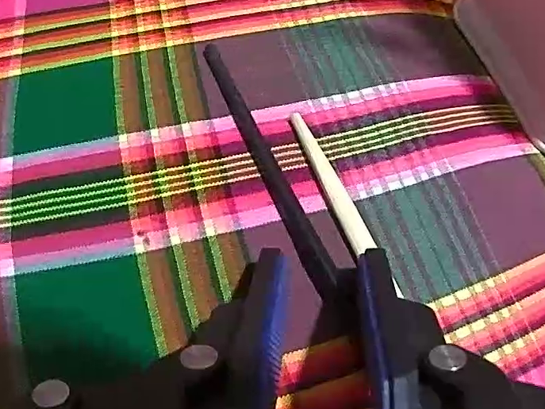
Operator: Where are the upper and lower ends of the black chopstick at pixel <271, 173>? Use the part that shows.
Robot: <207, 45> and <337, 299>
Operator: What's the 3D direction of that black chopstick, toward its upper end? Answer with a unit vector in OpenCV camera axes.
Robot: x=-0.41, y=-0.82, z=0.40
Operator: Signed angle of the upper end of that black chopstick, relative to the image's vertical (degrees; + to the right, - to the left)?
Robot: -27
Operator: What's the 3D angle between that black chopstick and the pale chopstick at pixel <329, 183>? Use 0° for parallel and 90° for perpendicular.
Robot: 6 degrees
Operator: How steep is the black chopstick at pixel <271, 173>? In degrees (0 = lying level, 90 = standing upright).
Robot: 1 degree
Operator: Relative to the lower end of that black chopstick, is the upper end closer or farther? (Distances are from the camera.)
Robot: farther
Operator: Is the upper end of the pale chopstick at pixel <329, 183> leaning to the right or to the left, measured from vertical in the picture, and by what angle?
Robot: 28 degrees left
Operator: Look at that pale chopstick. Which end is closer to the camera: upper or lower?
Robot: lower
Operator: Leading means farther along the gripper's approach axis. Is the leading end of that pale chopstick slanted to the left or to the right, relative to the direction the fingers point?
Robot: left
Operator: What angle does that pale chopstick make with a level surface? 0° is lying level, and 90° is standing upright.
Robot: 5 degrees
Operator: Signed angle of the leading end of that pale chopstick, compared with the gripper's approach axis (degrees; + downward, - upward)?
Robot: -38
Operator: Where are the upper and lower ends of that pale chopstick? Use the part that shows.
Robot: <293, 114> and <365, 253>
